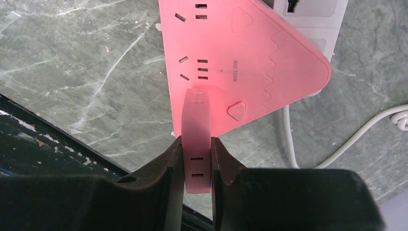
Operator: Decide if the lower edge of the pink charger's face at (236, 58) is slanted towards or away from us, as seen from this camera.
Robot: Away
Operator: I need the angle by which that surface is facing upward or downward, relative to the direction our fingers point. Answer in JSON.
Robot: {"direction": "up", "degrees": 21}
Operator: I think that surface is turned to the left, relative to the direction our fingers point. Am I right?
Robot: Yes
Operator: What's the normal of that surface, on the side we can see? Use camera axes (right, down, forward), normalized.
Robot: x=-0.18, y=0.48, z=-0.86
